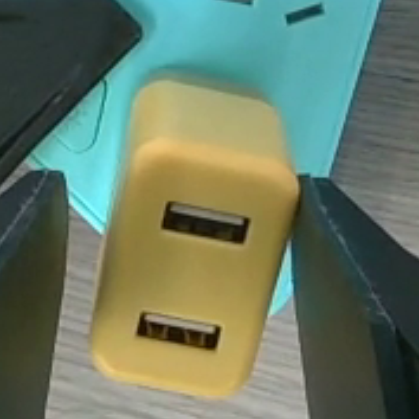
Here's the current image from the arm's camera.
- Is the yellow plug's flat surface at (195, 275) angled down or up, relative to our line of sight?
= down
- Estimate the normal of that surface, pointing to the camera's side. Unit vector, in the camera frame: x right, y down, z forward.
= [0.02, 0.38, -0.93]
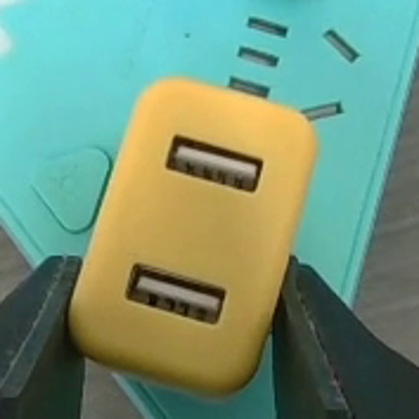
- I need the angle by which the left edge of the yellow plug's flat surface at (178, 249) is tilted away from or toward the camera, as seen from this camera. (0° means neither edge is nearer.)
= 3 degrees away
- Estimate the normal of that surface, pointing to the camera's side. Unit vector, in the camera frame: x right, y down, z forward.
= [-0.02, -0.13, -0.99]
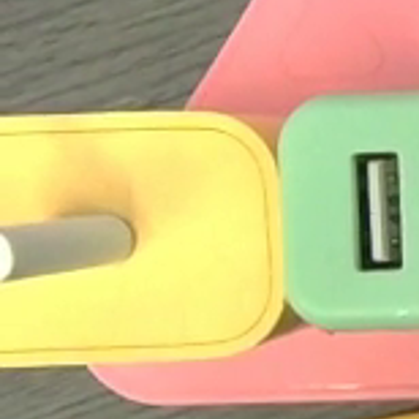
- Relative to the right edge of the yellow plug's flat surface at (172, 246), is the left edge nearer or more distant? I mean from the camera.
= more distant
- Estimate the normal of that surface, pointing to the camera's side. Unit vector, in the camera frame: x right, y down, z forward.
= [-0.53, 0.03, -0.85]
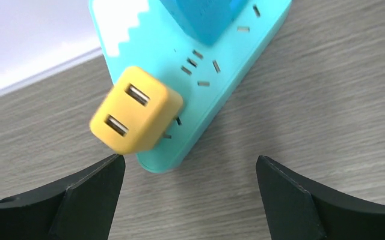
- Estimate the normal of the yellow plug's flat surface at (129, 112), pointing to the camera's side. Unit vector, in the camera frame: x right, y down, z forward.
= [-0.13, -0.03, -0.99]
